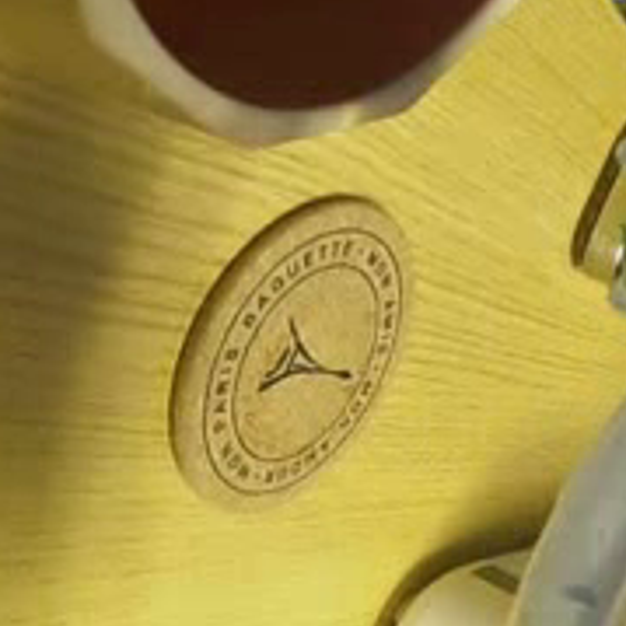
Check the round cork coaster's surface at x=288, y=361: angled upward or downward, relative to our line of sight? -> Down
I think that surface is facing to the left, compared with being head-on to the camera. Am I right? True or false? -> False
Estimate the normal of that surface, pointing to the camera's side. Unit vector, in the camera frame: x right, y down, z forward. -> (0.76, 0.32, -0.56)
